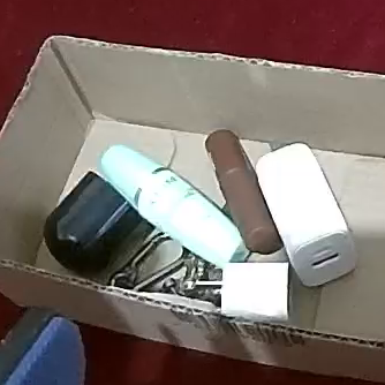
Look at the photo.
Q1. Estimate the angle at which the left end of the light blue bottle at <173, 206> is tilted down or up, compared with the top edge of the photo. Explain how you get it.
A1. Ends: left <103, 152>; right <244, 259>
Result: 37° up.

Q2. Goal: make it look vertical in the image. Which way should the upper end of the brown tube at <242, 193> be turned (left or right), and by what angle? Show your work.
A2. Ends: upper <218, 130>; lower <267, 255>
Result: Turn it 22° right.

